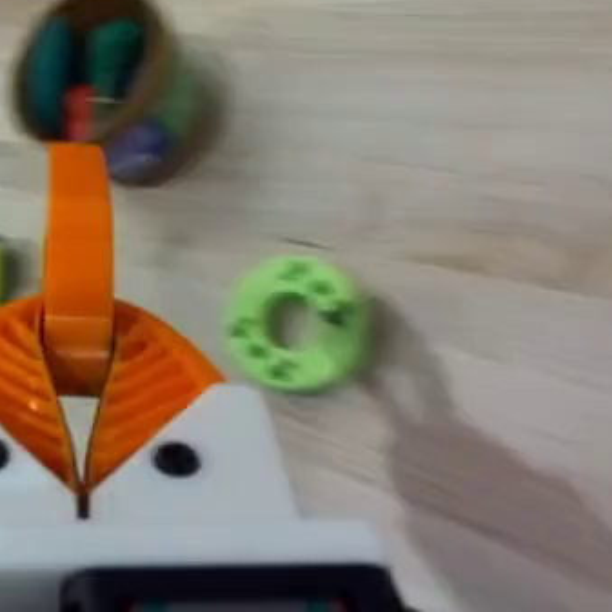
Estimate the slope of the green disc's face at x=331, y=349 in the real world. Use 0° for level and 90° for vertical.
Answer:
1°
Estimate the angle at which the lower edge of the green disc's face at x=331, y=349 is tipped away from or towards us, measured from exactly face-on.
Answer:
13° towards us
